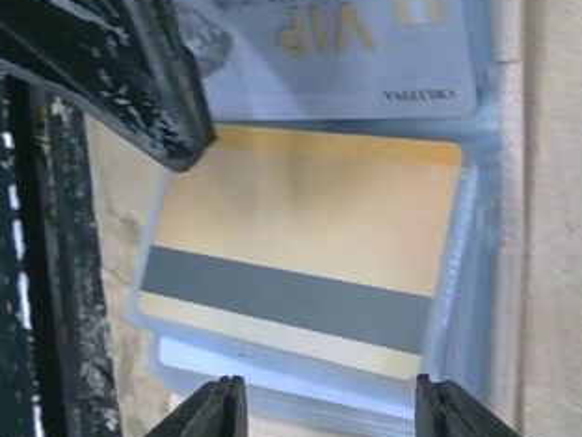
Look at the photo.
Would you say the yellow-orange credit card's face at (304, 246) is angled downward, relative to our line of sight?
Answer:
No
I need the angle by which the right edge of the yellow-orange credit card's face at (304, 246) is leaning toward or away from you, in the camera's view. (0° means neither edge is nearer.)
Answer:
Toward me by 33 degrees
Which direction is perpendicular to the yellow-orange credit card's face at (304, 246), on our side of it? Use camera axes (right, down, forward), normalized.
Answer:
[-0.55, -0.22, -0.81]
